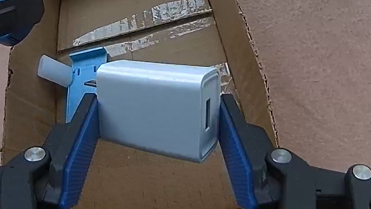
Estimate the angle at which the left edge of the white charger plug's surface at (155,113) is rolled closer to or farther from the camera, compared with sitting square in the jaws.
farther by 24 degrees
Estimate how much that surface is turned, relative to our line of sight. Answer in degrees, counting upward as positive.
-17
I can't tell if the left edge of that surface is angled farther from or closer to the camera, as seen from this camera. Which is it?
farther
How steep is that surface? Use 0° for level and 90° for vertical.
32 degrees
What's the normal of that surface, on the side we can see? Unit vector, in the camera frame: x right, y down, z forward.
x=-0.31, y=0.24, z=-0.92
